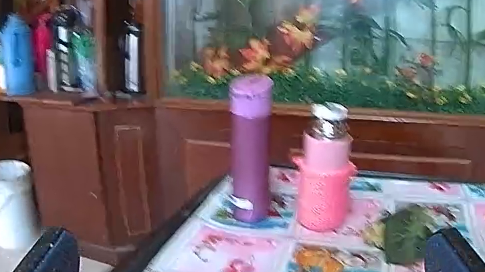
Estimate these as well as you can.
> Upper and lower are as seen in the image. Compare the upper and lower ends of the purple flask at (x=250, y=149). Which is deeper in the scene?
The lower end
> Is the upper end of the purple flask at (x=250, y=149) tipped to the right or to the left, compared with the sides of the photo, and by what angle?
1 degree to the right
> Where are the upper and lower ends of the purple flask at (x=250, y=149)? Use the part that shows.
(x=252, y=75) and (x=249, y=222)
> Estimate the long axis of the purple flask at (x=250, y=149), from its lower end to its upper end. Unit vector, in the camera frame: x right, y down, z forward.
[0.02, -0.96, -0.29]
